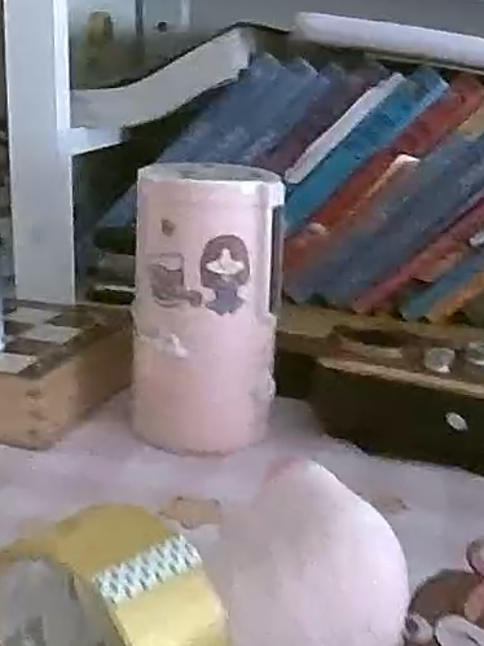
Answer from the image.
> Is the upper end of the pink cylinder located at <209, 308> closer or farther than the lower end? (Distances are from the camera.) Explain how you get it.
Ends: upper <214, 164>; lower <202, 454>
Axis, lower to upper (right, down, forward): (0.06, -0.96, -0.26)
Result: closer
